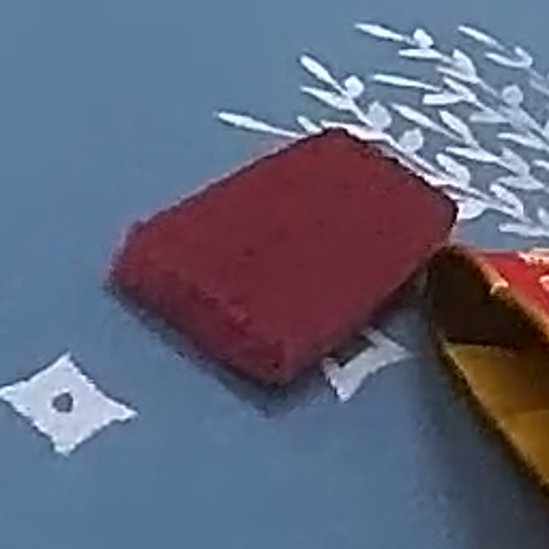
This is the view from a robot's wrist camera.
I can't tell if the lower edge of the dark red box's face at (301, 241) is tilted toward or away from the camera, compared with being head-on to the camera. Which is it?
Toward the camera
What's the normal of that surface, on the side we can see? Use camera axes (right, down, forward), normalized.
(0.31, -0.77, -0.56)
